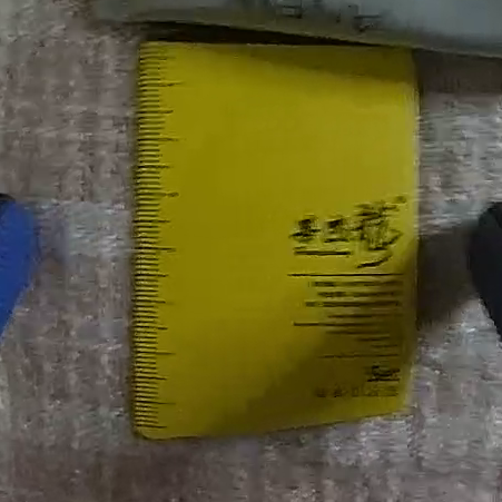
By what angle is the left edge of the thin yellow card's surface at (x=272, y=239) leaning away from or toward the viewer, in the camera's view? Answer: 2° toward
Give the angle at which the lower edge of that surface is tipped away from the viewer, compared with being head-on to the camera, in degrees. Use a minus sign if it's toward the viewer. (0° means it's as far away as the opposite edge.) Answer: 7
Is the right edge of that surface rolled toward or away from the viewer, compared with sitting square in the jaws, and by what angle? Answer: 1° toward
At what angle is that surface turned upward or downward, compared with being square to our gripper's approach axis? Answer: 27° up
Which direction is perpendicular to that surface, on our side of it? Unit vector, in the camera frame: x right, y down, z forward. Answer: [0.01, 0.14, -0.99]
